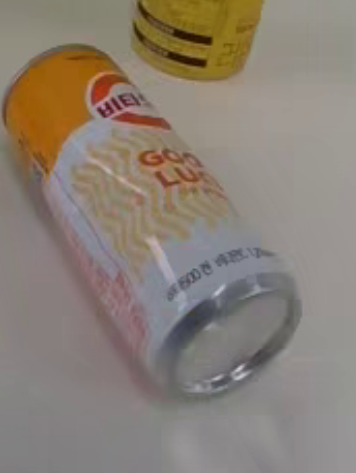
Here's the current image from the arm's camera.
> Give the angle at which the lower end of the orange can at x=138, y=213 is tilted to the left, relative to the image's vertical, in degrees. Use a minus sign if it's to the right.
-34
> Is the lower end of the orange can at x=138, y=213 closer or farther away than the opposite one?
Closer
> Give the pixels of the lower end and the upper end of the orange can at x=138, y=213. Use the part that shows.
x=247, y=378 and x=35, y=57
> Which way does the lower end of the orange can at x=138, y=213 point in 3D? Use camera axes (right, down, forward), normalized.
x=0.48, y=0.69, z=-0.54
